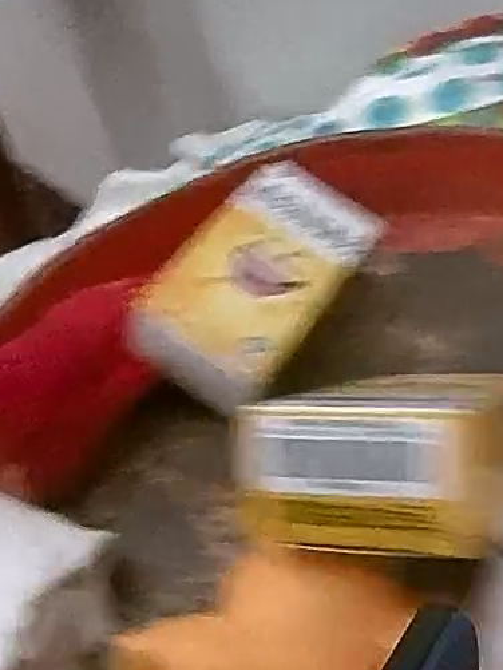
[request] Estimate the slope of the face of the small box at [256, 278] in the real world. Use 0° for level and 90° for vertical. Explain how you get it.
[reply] Normal (right, down, forward): x=0.12, y=-0.54, z=-0.83
Up: x=-0.33, y=-0.73, z=-0.59
Result: 32°.
